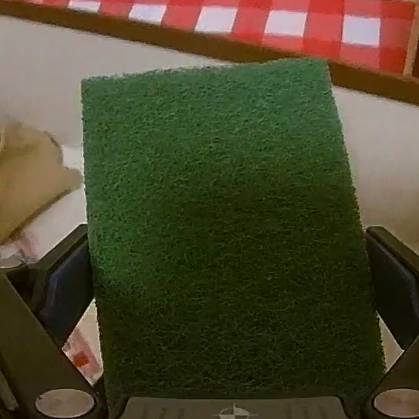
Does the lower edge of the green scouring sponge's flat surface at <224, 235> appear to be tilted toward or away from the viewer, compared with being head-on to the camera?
toward

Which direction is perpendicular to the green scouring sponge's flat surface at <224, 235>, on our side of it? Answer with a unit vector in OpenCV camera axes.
(-0.03, -0.27, -0.96)

